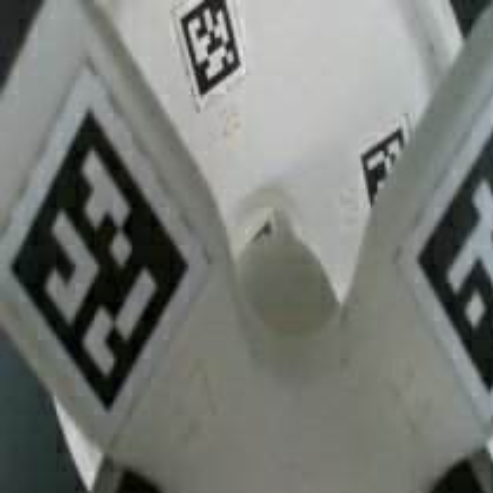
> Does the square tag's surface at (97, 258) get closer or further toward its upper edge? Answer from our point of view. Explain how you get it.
Normal (right, down, forward): (0.05, 0.31, -0.95)
Result: Closer
